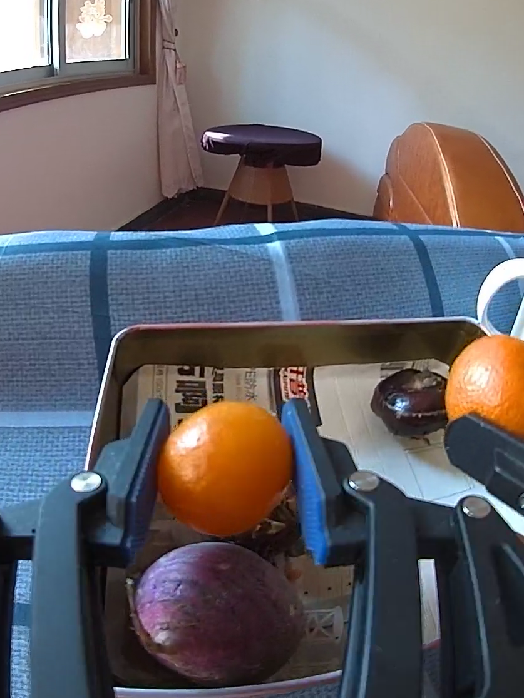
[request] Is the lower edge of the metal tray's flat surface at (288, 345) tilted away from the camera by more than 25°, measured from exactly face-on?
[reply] Yes
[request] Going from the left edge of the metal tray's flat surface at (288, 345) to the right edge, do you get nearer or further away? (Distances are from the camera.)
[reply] Further away
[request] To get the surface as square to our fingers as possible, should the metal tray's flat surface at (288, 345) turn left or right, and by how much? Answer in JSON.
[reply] {"turn": "left", "degrees": 4}
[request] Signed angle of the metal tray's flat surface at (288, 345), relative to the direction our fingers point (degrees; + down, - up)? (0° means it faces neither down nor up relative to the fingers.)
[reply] 28
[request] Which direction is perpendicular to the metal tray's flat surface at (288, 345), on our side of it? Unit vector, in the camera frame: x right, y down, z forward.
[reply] [0.14, 0.75, -0.65]
